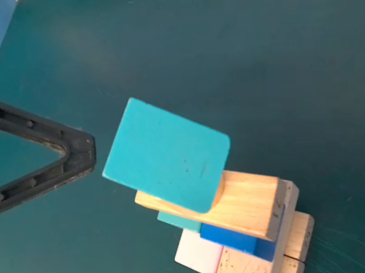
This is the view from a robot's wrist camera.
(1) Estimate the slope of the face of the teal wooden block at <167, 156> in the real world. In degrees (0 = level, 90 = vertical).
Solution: 45°
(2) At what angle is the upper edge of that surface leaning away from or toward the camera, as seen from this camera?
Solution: away by 8°
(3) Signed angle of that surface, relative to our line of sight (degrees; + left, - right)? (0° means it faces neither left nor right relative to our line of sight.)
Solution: -9
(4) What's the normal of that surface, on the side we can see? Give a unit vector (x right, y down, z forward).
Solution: [0.20, -0.20, -0.96]
